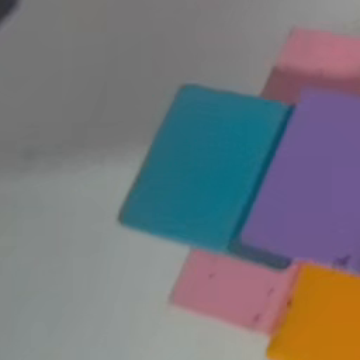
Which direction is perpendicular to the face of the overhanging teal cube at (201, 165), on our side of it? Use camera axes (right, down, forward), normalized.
[-0.68, -0.37, -0.64]
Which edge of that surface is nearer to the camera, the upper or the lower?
The lower edge.
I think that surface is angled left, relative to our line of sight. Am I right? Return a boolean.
True
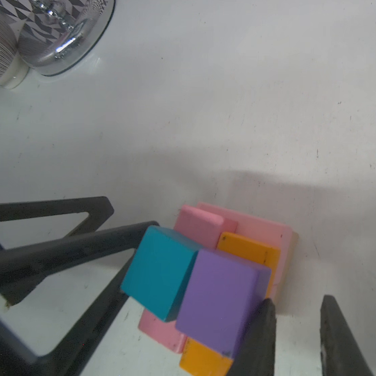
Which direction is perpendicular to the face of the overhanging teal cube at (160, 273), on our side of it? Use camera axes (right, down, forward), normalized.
[-0.61, -0.31, -0.73]
